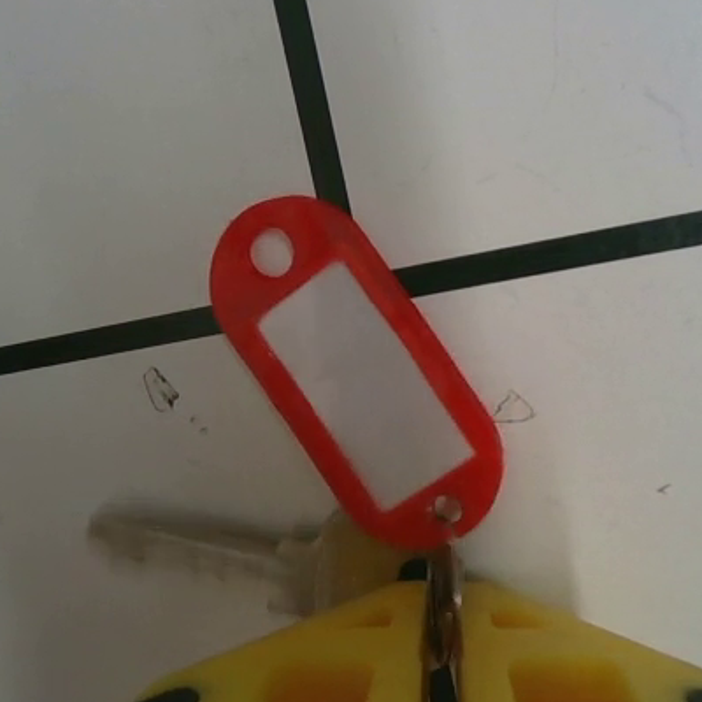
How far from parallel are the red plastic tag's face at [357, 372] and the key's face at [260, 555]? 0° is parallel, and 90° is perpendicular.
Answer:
1 deg
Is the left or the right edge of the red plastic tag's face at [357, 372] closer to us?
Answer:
right
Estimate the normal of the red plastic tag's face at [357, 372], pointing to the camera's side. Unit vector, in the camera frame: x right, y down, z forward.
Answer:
(-0.27, 0.20, -0.94)
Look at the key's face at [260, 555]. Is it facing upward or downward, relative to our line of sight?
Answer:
down
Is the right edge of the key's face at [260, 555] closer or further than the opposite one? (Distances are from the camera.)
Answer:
closer
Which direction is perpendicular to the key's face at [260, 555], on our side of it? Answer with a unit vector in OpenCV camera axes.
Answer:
(-0.26, 0.19, -0.95)
